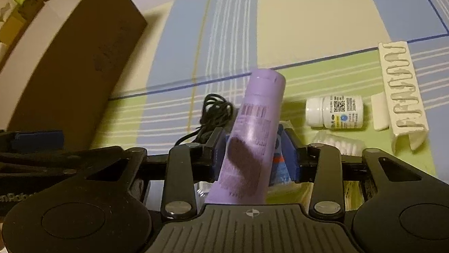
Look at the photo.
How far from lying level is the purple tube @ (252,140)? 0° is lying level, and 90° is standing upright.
2 deg.
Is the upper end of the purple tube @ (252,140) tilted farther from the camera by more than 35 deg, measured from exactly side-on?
No.
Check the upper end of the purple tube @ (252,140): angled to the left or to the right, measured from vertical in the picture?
Right.
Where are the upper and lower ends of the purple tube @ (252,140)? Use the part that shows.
(270,69) and (233,211)
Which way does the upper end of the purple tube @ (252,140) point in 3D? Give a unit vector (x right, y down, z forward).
x=0.28, y=-0.93, z=0.25
